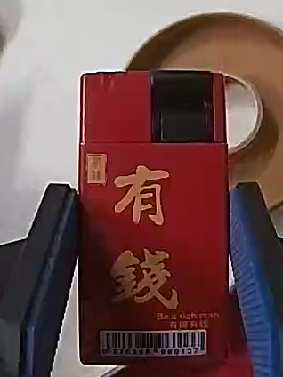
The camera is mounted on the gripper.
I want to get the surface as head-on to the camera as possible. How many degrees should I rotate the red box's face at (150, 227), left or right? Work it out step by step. Normal (right, down, forward): x=-0.01, y=0.00, z=-1.00
Result: Turn it left by 1 deg
